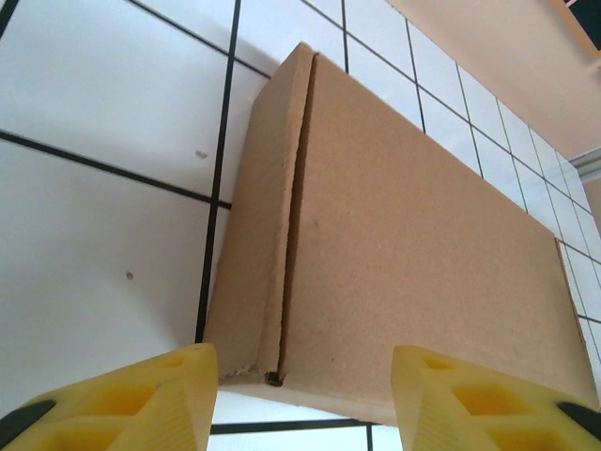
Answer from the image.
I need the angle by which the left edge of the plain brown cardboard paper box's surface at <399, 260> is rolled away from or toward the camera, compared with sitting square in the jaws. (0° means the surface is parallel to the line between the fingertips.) 38° toward
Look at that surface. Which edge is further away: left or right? right
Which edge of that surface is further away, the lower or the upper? upper
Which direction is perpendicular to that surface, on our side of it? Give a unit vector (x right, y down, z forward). x=0.61, y=-0.32, z=-0.72
